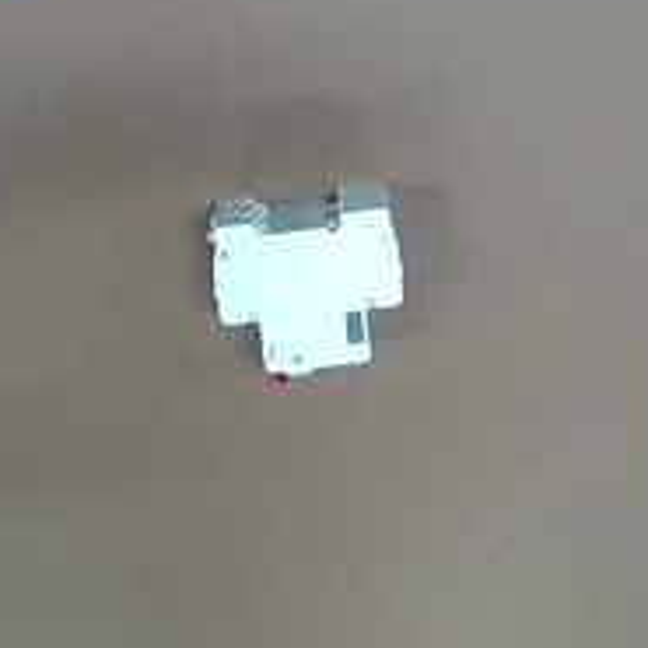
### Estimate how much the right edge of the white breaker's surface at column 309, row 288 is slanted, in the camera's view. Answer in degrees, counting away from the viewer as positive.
0

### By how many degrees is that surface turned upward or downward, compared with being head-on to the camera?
Down by 23°.

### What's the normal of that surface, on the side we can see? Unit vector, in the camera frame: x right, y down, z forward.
(0.01, 0.41, -0.91)

